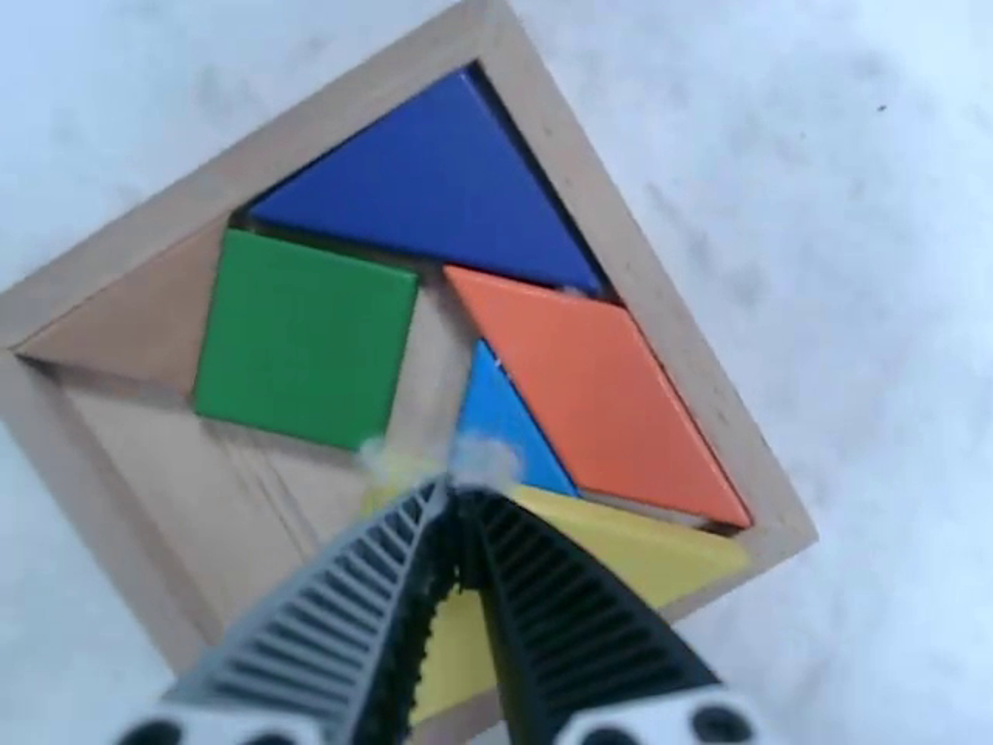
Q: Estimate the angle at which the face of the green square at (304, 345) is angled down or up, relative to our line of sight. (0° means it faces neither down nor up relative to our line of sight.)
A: down by 10°
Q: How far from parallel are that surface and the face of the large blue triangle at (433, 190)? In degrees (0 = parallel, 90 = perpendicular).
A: 3°
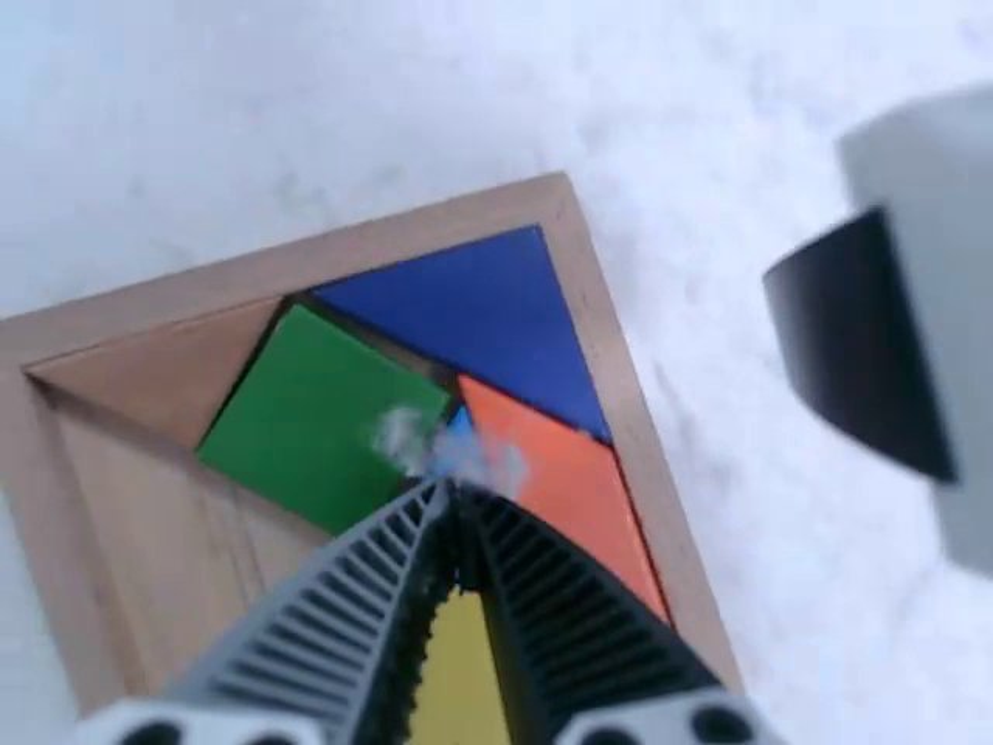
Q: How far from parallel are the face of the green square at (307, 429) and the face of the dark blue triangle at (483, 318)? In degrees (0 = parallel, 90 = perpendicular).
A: 3°
